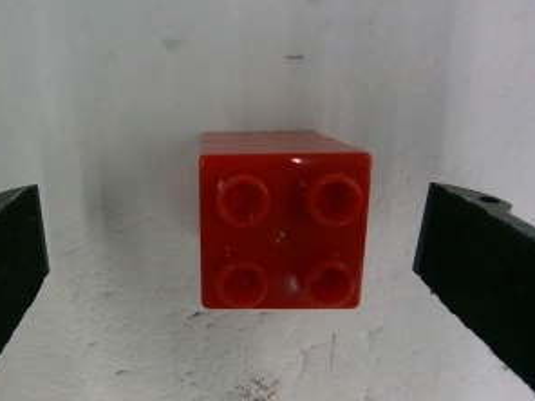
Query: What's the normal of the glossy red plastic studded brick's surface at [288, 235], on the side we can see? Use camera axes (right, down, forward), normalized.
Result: (0.13, 0.22, -0.97)
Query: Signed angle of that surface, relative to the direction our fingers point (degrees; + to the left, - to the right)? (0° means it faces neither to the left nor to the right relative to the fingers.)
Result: 4
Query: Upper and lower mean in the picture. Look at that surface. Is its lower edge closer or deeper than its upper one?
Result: deeper
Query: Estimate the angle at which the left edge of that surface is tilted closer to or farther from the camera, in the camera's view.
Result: 11° closer to the camera
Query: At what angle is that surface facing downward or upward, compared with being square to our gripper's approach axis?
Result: 7° upward
